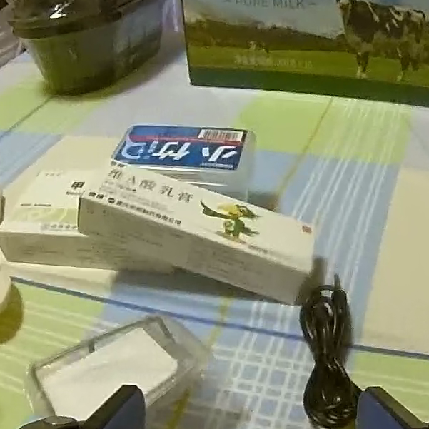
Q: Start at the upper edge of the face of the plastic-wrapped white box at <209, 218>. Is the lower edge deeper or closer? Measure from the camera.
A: Closer.
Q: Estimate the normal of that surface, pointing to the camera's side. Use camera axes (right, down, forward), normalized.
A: [0.22, -0.72, -0.65]
